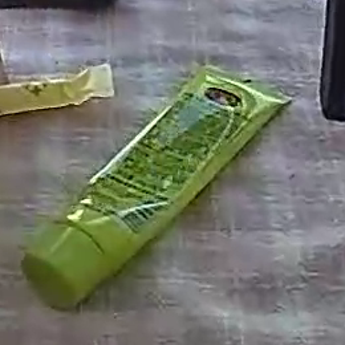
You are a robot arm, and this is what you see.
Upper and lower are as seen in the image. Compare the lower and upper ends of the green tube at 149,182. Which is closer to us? the lower end
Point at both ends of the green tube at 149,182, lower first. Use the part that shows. 42,299 and 256,67
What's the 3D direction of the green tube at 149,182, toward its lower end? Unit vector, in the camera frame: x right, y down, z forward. x=-0.51, y=0.56, z=-0.65
